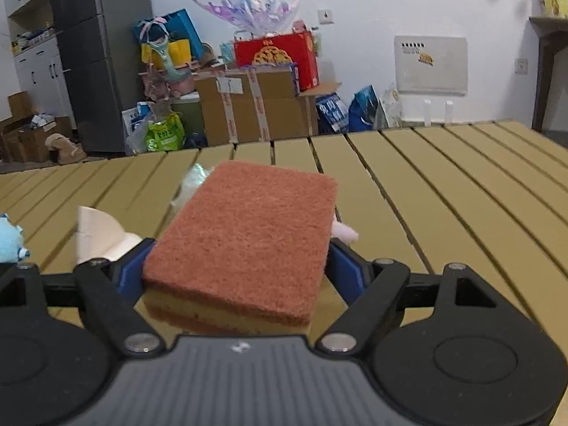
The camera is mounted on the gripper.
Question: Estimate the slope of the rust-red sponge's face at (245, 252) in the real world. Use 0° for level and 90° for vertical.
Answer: 12°

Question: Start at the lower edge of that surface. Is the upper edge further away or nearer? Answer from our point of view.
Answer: further away

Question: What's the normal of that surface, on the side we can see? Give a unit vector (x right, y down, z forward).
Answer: [0.04, -0.76, -0.65]

